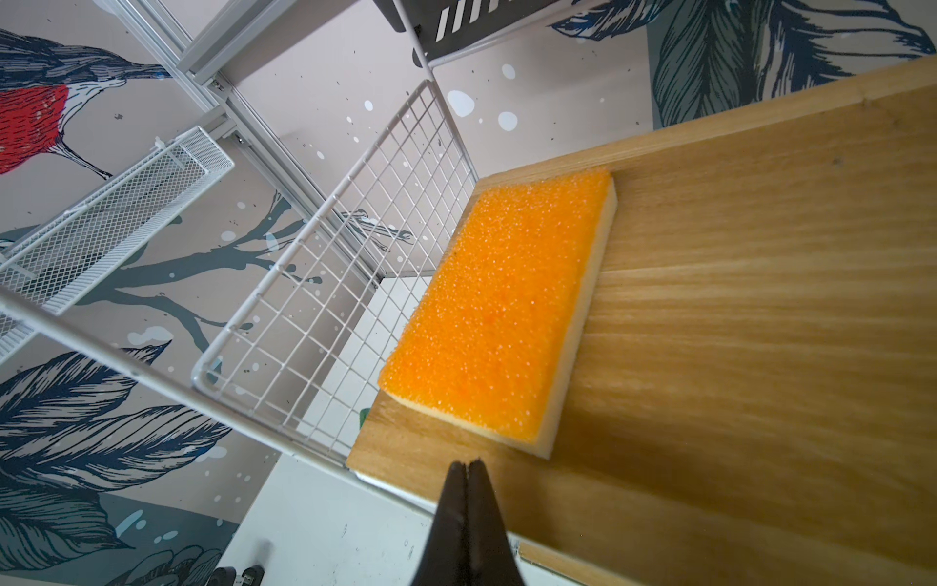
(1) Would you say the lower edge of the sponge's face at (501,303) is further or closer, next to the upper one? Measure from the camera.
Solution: closer
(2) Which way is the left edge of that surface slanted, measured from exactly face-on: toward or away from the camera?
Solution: away
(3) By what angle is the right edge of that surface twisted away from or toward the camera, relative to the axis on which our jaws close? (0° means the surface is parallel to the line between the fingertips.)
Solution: toward by 27°
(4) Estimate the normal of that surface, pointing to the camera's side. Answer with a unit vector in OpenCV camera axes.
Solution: [-0.45, -0.61, -0.65]
